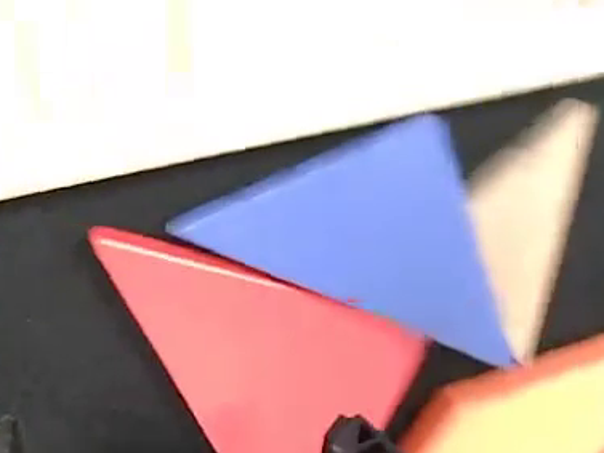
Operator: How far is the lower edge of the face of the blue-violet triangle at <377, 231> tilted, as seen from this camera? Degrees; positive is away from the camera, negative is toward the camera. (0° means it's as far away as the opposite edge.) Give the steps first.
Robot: Normal (right, down, forward): [0.23, 0.32, -0.92]
Result: 20
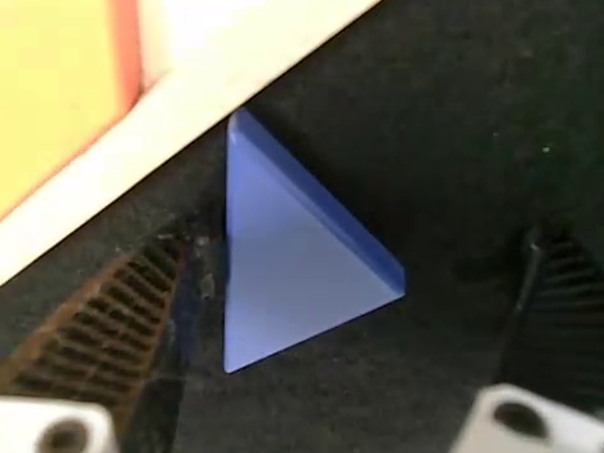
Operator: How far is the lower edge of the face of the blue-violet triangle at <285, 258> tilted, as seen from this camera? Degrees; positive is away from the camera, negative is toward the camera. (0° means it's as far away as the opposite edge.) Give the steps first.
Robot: Normal (right, down, forward): [-0.09, 0.67, -0.74]
Result: 45
